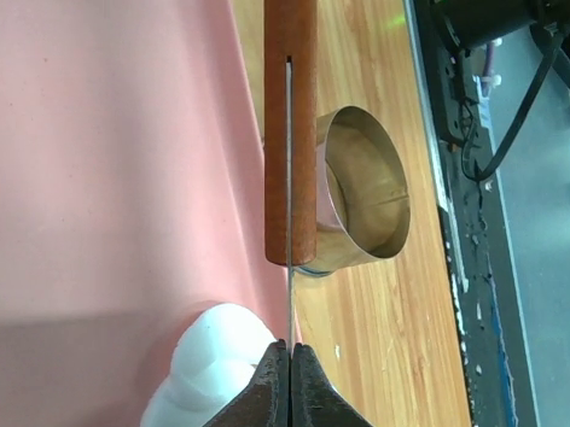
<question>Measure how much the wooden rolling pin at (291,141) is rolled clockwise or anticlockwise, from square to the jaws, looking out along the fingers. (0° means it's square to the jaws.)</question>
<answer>clockwise by 1°</answer>
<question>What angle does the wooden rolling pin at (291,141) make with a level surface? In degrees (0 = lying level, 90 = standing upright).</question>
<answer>14°</answer>
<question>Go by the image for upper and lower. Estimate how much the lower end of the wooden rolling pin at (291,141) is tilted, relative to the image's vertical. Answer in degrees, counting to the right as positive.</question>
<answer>-2</answer>
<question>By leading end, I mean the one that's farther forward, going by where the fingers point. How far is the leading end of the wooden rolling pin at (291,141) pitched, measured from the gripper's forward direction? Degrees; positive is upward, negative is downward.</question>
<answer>47</answer>
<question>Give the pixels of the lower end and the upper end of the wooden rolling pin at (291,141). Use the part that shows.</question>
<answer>(287,266) and (296,0)</answer>
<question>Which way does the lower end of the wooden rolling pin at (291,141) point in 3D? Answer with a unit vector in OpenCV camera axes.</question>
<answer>(-0.03, 1.00, -0.02)</answer>
